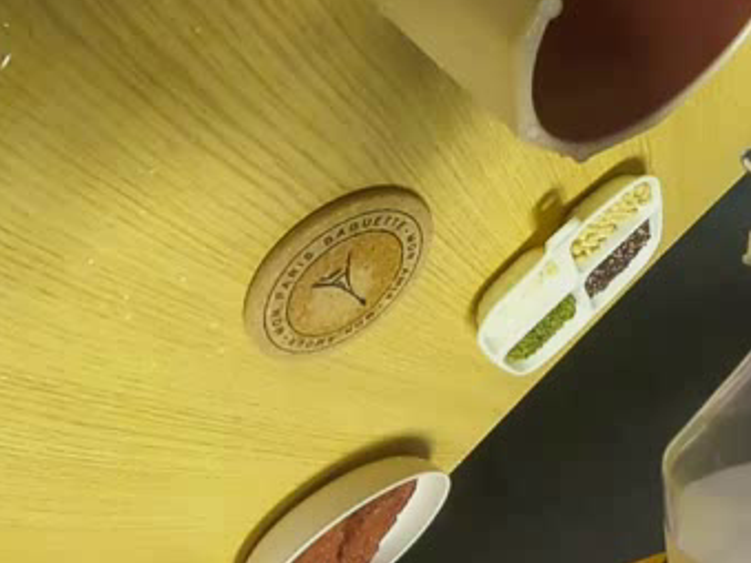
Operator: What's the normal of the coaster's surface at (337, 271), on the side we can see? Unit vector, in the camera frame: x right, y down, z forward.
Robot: [0.60, 0.55, -0.57]
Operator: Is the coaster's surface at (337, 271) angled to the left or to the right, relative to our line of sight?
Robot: Right.
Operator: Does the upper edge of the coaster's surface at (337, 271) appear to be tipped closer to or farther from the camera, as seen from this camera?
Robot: Closer.
